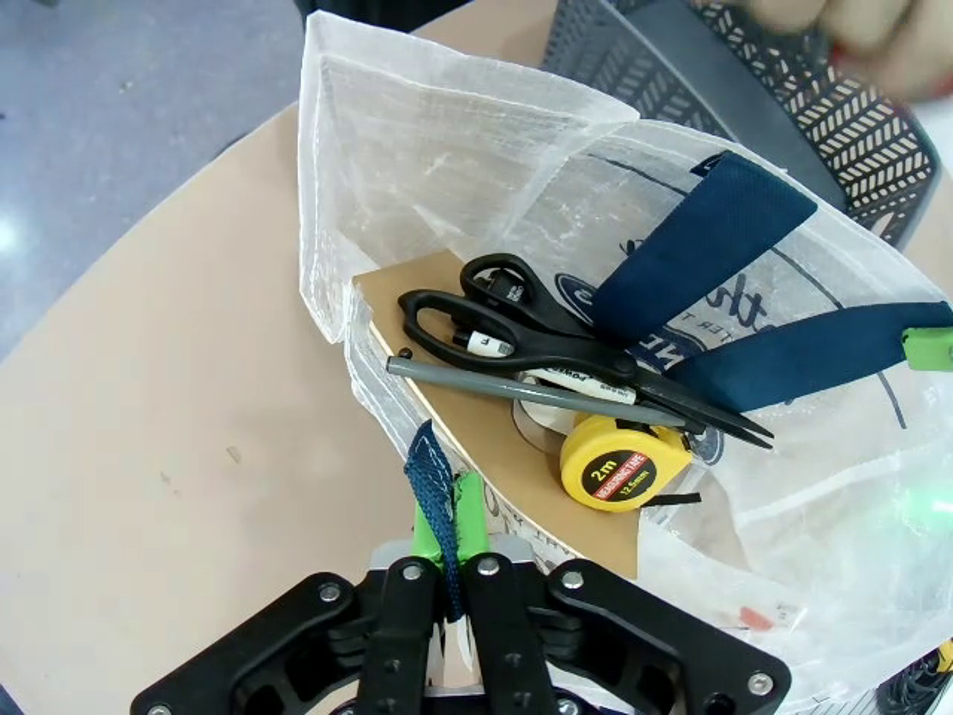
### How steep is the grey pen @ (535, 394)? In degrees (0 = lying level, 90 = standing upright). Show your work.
Ends: left (386, 364); right (686, 423)
Axis, right to left (right, down, forward): (-0.98, -0.20, -0.10)
Up: (0.13, -0.10, -0.99)
Result: 1°

